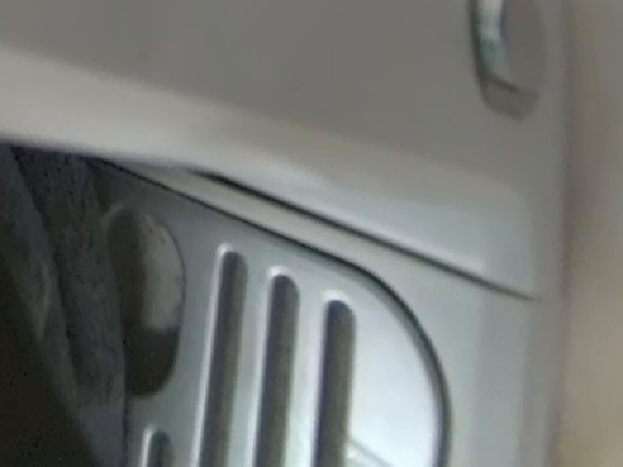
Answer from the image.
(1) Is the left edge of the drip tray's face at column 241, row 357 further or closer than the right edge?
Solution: Further
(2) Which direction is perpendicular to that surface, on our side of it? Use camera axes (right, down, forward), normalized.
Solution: (-0.31, 0.05, -0.95)
